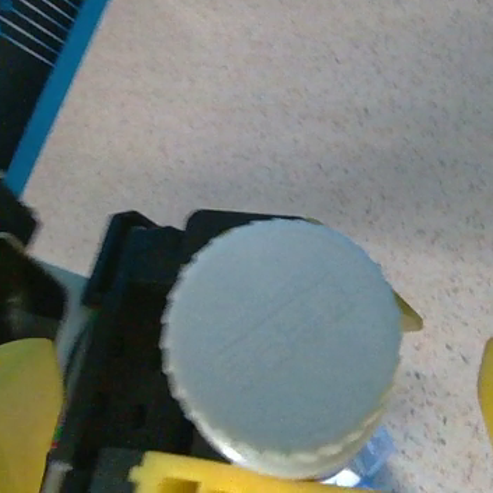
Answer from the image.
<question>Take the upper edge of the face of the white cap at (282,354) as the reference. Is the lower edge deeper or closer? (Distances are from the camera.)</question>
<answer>Closer.</answer>
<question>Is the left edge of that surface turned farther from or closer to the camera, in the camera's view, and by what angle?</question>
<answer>Farther from the camera by 7°.</answer>
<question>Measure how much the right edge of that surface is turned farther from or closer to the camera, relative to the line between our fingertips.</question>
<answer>Closer to the camera by 8°.</answer>
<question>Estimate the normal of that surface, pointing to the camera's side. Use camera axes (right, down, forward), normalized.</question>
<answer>x=-0.18, y=-0.40, z=-0.90</answer>
